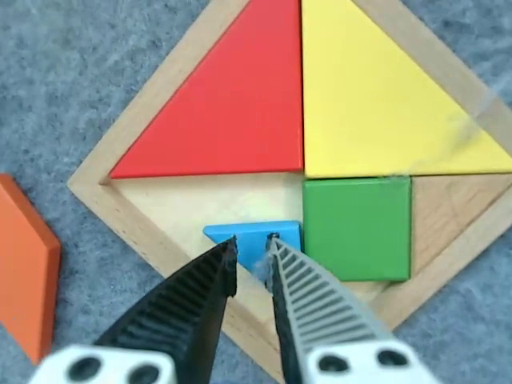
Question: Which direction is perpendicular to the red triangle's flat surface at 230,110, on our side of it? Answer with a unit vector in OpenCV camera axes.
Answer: x=-0.12, y=0.13, z=-0.98

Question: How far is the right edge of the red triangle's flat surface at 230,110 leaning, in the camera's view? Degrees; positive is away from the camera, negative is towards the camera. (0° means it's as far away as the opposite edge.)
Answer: -11

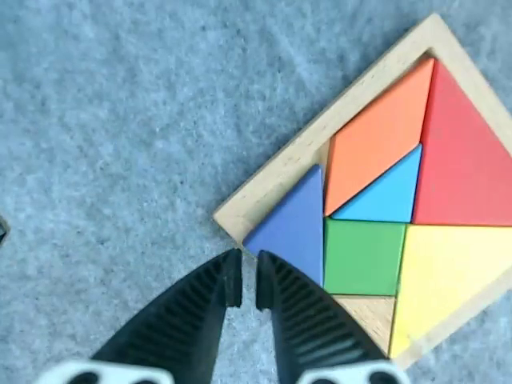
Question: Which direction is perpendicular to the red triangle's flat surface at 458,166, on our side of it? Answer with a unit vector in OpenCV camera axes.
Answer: x=0.02, y=0.22, z=-0.98

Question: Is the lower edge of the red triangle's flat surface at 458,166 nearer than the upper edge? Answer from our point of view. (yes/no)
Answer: no

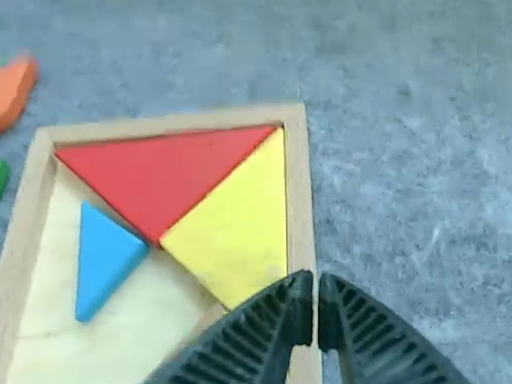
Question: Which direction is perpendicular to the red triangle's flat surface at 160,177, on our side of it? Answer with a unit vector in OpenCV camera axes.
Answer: x=-0.21, y=-0.49, z=-0.85

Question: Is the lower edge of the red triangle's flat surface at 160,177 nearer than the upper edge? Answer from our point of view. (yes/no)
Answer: yes

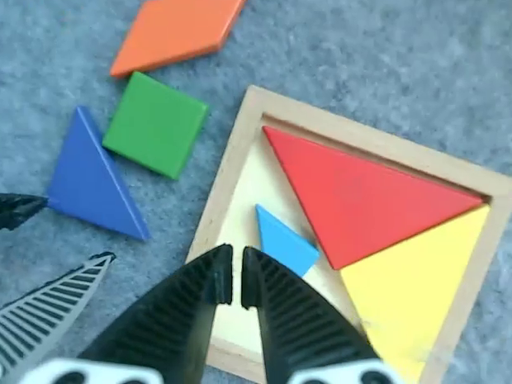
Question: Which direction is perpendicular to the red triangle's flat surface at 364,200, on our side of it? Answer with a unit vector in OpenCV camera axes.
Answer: x=-0.03, y=0.06, z=-1.00

